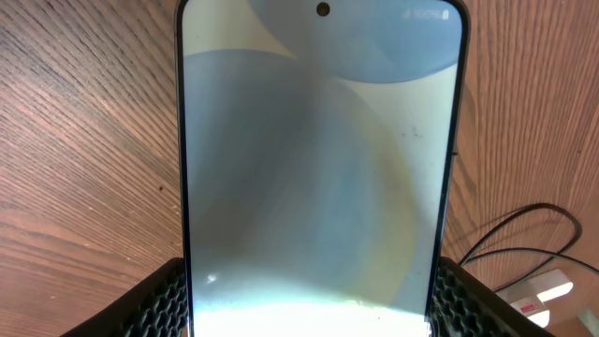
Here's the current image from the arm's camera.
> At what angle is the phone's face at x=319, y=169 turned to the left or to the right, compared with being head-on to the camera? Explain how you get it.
Normal (right, down, forward): (-0.01, 0.26, -0.97)
Result: 3° to the right.
